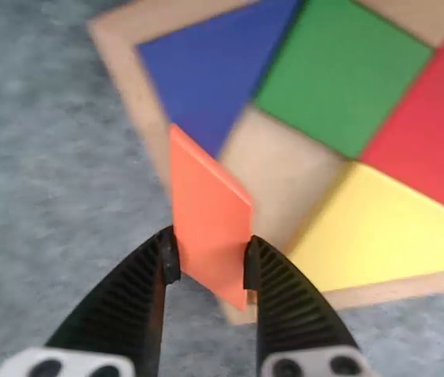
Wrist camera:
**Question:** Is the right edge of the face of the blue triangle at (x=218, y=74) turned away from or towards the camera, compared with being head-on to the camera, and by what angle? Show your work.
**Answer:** Normal (right, down, forward): [-0.07, 0.46, -0.88]
Result: 4° towards the camera

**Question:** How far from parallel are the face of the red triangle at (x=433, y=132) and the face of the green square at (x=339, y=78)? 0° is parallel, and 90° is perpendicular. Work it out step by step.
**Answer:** Normal (right, down, forward): [-0.04, 0.43, -0.90]
Other normal: [-0.06, 0.45, -0.89]
Result: 2°

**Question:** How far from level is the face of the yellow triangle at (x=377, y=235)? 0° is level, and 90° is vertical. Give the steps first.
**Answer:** Normal (right, down, forward): [-0.06, 0.44, -0.90]
Up: [-0.06, 0.45, -0.89]
Result: 1°

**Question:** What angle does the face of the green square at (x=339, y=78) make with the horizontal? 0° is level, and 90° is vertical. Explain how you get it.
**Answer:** Normal (right, down, forward): [-0.06, 0.45, -0.89]
Up: [-0.06, 0.45, -0.89]
Result: 0°

